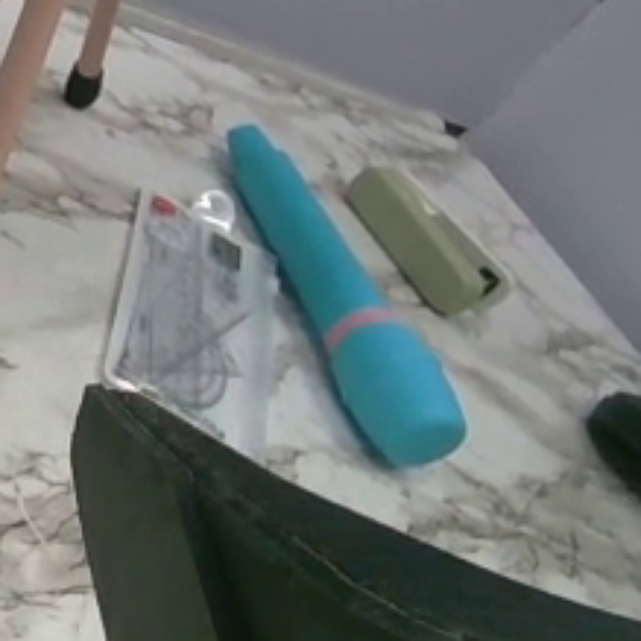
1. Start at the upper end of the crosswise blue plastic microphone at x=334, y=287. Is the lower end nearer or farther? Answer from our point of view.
Nearer
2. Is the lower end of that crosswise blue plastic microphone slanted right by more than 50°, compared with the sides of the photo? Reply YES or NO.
NO
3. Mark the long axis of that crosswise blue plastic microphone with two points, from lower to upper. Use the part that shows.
x=437, y=457 and x=236, y=128
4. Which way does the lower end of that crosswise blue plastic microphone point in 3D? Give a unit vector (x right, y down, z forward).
[0.36, 0.68, -0.64]
